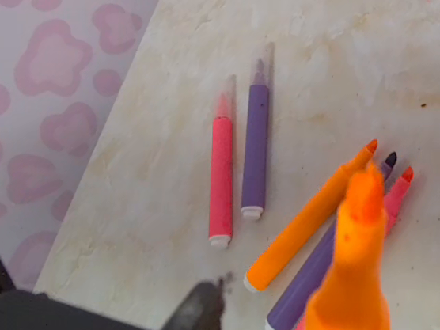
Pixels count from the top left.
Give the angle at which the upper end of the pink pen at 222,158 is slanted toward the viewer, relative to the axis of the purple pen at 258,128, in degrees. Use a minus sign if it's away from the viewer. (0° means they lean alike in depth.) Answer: -6
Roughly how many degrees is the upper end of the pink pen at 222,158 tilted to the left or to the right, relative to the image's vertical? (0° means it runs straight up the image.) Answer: Right by 2°.
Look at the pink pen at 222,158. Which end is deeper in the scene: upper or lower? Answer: Upper.
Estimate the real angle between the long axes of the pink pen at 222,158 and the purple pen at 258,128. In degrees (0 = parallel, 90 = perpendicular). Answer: 7°.
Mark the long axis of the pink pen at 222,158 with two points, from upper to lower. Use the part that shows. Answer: 225,75 and 219,247
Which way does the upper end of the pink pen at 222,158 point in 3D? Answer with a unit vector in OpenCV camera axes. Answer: x=0.01, y=-0.84, z=0.54
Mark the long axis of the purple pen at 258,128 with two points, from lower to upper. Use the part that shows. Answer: 251,220 and 264,42
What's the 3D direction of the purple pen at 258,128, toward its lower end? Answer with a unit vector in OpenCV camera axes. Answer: x=-0.08, y=0.89, z=-0.45
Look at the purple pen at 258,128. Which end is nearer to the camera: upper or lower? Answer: Lower.
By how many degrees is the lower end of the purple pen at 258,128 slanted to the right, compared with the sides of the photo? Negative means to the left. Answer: -4
